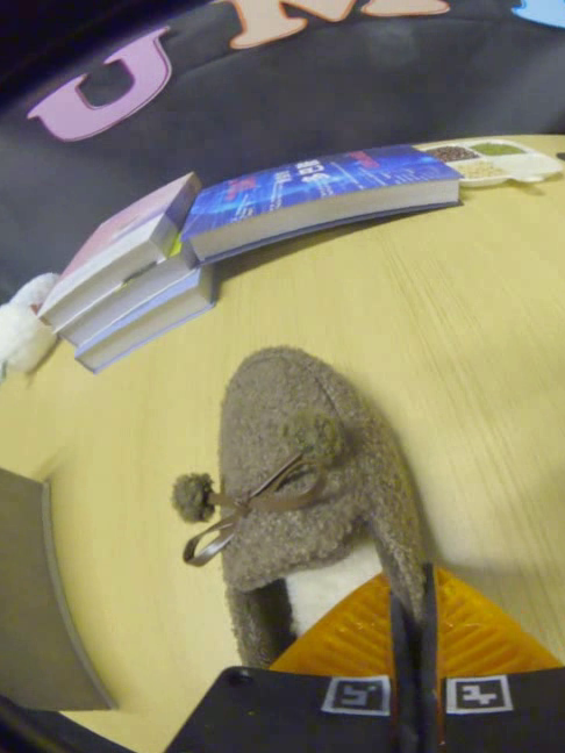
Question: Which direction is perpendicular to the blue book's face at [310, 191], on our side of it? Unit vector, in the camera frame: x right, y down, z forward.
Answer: (-0.29, -0.57, -0.77)

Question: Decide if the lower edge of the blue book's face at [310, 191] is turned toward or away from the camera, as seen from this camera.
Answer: toward the camera

